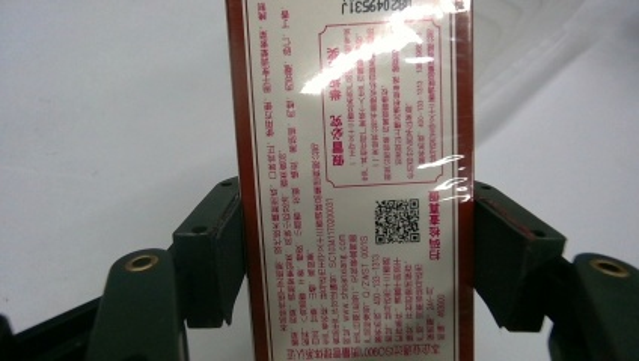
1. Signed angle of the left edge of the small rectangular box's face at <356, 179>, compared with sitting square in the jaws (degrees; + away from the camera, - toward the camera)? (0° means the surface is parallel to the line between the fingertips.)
1
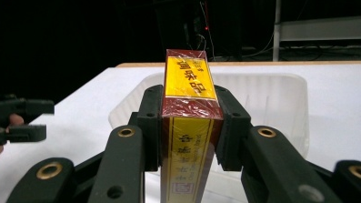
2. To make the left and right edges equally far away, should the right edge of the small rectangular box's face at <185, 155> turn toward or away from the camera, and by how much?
Turn it toward the camera by 8 deg
